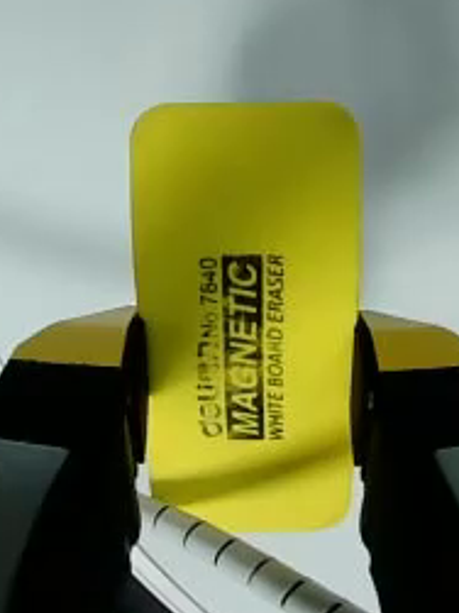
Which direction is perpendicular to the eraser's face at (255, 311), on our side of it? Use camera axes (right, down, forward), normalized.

(-0.08, 0.27, -0.96)

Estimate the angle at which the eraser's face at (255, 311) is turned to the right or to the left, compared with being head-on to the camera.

left by 2 degrees

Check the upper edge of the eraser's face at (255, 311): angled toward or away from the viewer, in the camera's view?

toward

